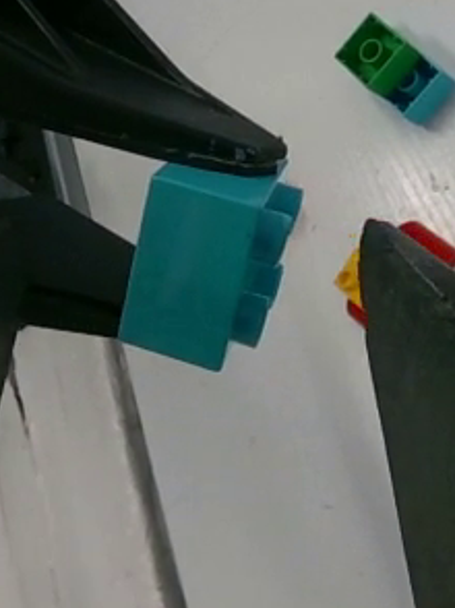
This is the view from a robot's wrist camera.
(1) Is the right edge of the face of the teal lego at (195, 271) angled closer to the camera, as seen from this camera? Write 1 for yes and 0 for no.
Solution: 1
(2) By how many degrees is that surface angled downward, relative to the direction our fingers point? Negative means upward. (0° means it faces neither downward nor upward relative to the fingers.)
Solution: -37
